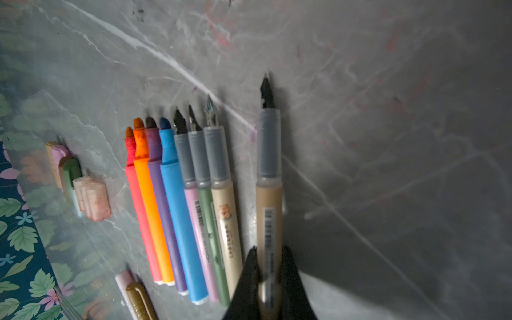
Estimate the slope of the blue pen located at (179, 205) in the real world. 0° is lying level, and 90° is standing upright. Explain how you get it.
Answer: Ends: upper (161, 117); lower (199, 305)
Axis, lower to upper (right, down, forward): [-0.13, -0.98, -0.18]
Up: [-0.52, 0.25, -0.82]
Result: 2°
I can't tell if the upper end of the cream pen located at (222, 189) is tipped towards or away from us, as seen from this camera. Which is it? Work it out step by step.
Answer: Ends: upper (209, 95); lower (237, 296)
Axis, lower to upper (right, down, forward): [-0.11, -0.97, -0.20]
Result: towards us
